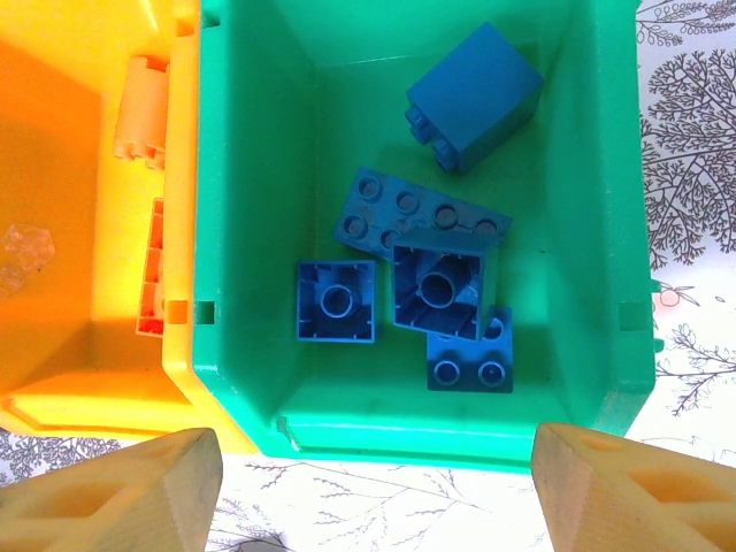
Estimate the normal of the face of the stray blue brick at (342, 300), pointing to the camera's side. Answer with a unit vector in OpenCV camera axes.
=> [-0.17, -0.19, -0.97]
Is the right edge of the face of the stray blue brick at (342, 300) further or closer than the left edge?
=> closer
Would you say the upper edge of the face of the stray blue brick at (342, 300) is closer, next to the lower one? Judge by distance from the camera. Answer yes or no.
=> no
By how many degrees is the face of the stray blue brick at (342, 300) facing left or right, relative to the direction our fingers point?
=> left by 12 degrees
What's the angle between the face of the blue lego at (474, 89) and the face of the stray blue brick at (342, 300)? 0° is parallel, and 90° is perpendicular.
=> 11 degrees
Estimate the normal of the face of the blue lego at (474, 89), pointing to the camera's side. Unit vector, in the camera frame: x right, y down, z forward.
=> [-0.22, -0.01, -0.98]
